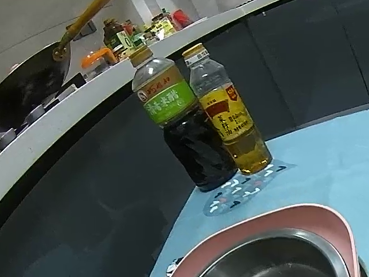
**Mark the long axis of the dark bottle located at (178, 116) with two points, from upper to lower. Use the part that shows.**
(139, 47) and (219, 185)

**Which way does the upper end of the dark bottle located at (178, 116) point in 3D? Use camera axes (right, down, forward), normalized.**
x=-0.52, y=-0.82, z=-0.23

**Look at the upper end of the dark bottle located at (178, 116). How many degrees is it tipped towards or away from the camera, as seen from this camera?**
10° towards

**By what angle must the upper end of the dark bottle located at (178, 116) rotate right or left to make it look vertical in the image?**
Turn it 30° right

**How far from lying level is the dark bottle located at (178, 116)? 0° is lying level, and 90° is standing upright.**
88°

